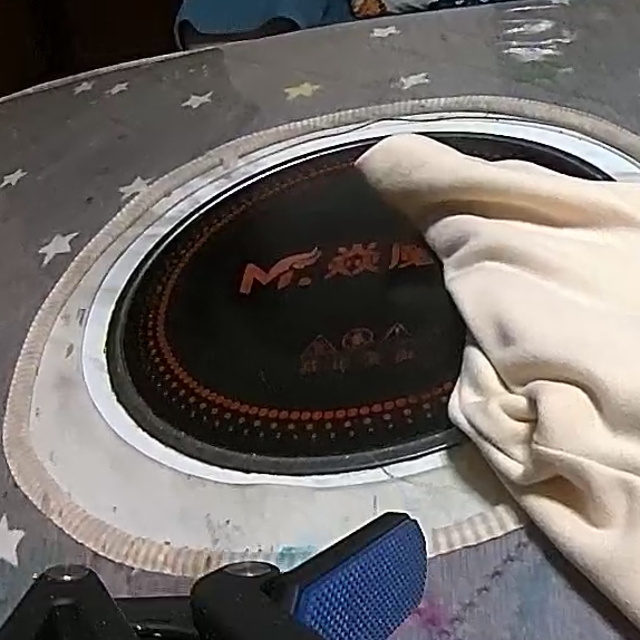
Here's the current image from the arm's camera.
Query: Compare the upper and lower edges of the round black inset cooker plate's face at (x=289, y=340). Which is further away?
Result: Upper
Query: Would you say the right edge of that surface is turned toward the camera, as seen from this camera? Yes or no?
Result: Yes
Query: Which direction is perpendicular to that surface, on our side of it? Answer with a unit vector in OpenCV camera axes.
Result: [-0.24, -0.79, -0.57]
